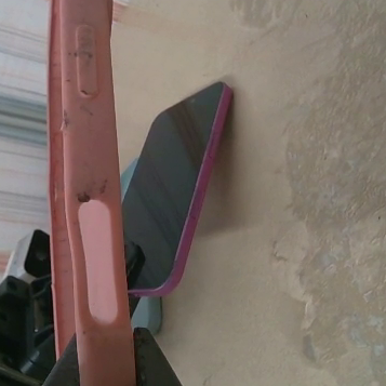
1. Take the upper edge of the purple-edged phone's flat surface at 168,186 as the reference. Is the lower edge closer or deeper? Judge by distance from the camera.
closer
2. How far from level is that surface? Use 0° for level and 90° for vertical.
23 deg
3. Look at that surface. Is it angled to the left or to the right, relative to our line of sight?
left
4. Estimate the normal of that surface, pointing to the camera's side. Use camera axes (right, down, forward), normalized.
(-0.67, -0.52, -0.53)
